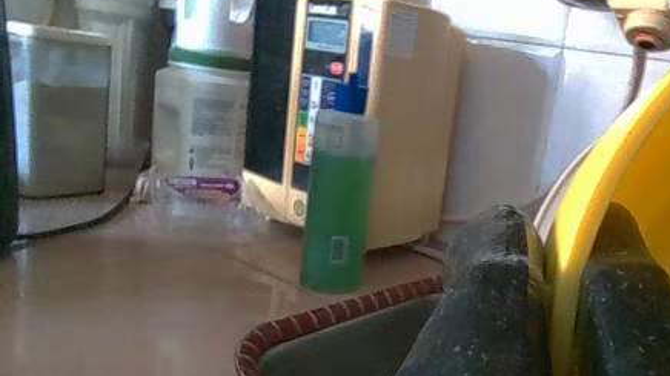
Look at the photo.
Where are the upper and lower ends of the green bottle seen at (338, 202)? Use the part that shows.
(348, 113) and (329, 292)
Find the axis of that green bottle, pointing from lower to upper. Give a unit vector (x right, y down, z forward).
(0.10, -0.98, -0.18)
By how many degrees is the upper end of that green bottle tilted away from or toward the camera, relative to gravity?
2° away from the camera
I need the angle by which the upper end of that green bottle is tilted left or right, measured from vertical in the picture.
6° right
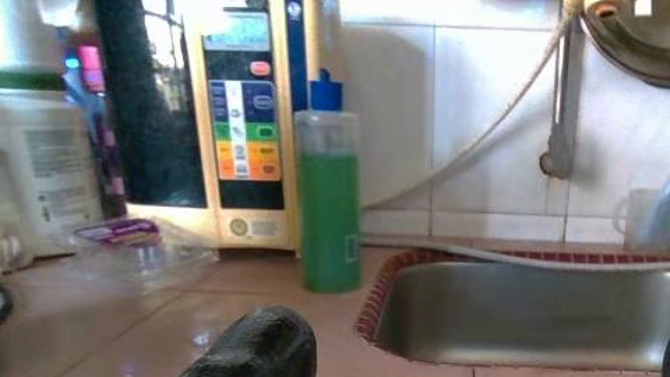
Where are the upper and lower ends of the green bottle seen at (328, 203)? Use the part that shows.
(325, 109) and (331, 292)
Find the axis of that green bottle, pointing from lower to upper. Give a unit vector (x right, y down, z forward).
(-0.01, -0.99, -0.14)
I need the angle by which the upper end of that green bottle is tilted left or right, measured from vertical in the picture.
2° left
